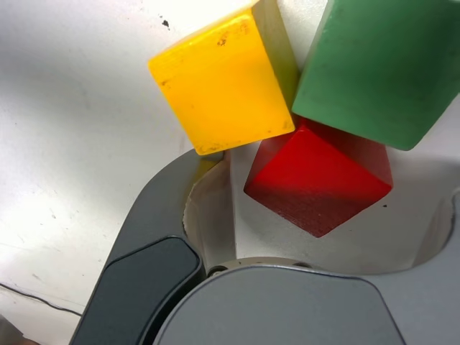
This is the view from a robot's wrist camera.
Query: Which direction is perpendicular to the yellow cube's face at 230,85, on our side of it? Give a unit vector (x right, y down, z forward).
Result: x=-0.26, y=0.60, z=-0.76
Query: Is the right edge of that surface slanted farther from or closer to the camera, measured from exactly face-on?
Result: closer
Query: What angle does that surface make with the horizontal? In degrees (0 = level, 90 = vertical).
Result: 1°
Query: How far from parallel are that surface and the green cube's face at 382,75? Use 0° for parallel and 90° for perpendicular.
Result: 2°
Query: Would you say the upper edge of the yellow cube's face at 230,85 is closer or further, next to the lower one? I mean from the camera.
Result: closer
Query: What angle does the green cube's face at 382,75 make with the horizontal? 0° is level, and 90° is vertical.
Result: 2°
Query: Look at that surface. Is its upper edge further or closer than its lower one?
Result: closer
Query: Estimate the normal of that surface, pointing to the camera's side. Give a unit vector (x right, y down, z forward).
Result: x=-0.30, y=0.59, z=-0.75
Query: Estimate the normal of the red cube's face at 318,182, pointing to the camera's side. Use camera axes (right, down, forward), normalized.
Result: x=-0.28, y=0.60, z=-0.75
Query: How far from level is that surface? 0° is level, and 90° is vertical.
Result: 0°
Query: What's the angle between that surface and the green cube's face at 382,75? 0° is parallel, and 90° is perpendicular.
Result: 2°
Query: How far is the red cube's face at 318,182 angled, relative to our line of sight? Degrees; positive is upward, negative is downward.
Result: -39
